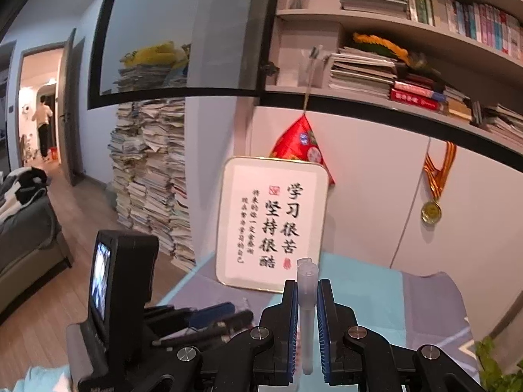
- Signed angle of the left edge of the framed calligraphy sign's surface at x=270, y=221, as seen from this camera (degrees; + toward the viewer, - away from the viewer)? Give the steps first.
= Normal (right, down, forward): (-0.15, -0.05, -0.99)
Result: -6
